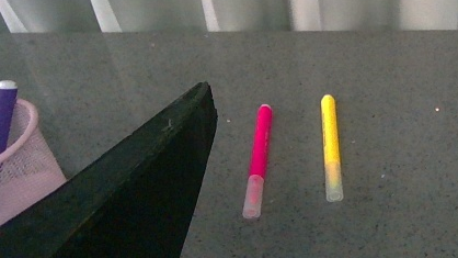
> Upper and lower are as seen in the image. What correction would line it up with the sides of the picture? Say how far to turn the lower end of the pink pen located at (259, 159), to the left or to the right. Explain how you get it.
Ends: lower (250, 218); upper (266, 104)
Result: Turn it right by 8°.
